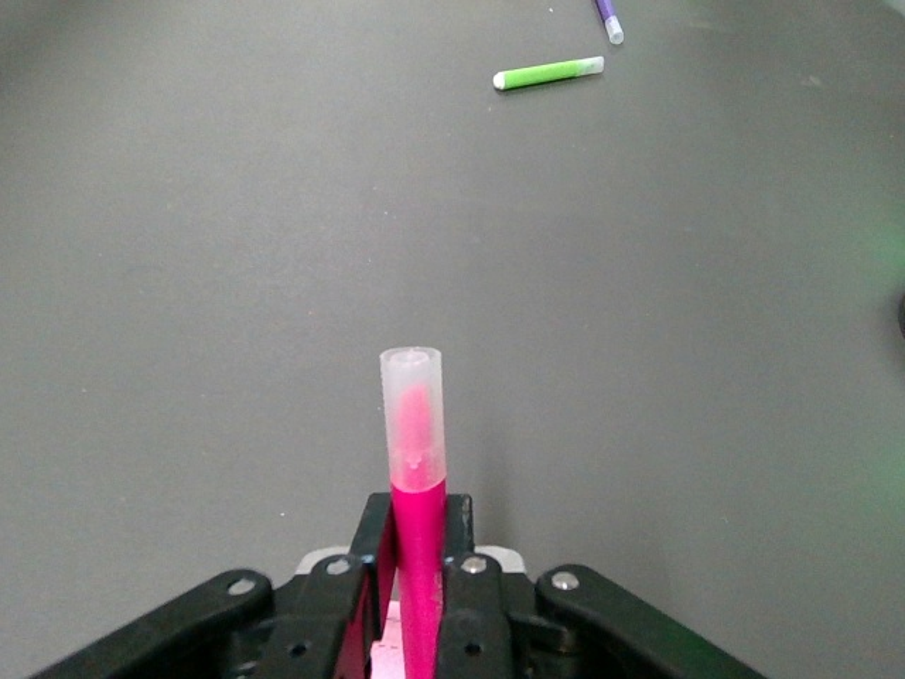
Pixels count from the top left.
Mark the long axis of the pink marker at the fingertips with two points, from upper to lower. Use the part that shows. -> (416, 348) and (422, 678)
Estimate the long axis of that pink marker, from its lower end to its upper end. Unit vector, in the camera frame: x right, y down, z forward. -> (-0.01, -0.99, -0.12)
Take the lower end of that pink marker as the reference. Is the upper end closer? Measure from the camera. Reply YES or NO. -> YES
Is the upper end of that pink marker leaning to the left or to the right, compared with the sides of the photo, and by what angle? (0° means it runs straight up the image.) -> 1° to the left
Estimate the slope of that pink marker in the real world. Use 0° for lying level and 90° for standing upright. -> 40°
